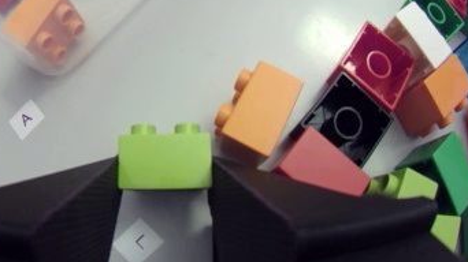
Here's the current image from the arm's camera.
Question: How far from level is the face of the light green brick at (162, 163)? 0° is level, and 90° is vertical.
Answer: 8°.

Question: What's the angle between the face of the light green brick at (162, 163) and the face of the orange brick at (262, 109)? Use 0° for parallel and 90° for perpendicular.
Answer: 10°.

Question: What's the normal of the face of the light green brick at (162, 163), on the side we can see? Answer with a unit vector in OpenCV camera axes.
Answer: [0.19, -0.16, -0.97]

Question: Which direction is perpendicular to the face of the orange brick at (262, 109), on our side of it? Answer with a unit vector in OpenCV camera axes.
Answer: [0.05, -0.25, -0.97]

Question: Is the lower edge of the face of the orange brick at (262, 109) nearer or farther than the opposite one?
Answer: Nearer.

